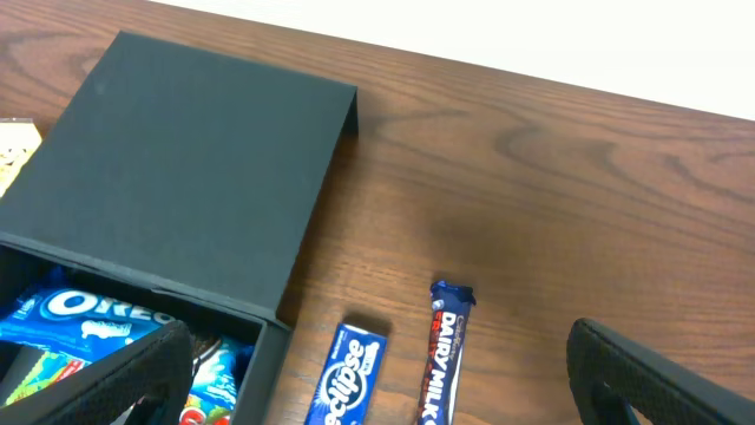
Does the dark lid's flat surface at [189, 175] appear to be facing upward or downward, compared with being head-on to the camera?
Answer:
Up.
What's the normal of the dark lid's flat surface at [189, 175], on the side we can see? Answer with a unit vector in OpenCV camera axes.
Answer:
x=0.05, y=-0.37, z=-0.93
